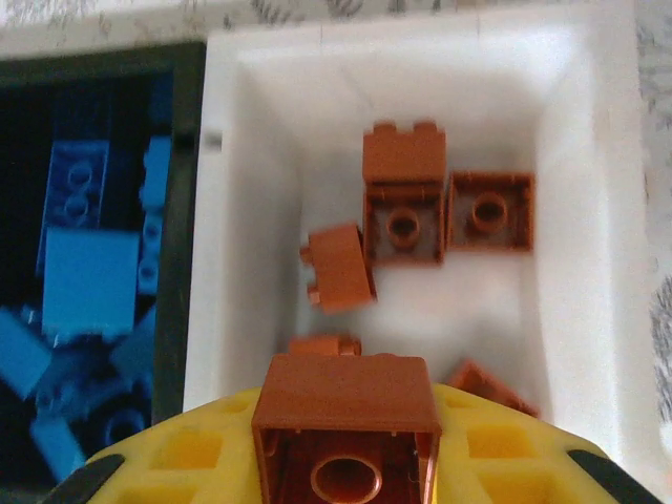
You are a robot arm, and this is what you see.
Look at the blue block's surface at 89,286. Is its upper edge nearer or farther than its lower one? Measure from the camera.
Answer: nearer
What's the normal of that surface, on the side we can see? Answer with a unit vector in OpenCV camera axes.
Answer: (0.34, 0.09, -0.94)
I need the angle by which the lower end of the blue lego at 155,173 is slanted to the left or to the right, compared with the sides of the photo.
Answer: 7 deg left
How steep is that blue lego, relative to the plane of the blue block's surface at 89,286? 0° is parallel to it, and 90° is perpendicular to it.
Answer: 10 deg
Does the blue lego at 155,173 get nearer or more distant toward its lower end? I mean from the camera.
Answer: nearer
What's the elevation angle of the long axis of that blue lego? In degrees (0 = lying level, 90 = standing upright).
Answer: 0 deg
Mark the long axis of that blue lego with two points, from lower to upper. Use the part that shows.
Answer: 150,211 and 160,135
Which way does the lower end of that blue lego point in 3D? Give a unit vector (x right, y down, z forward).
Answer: (-0.07, 0.99, -0.11)
